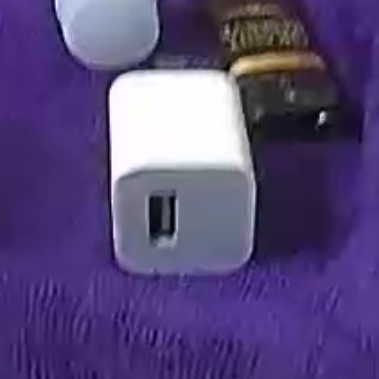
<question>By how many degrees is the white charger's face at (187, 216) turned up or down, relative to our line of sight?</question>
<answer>40° down</answer>
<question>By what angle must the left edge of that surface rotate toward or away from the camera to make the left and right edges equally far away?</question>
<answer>turn it 4° away from the camera</answer>
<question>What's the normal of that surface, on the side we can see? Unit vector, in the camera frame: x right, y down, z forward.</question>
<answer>(0.06, 0.62, -0.78)</answer>
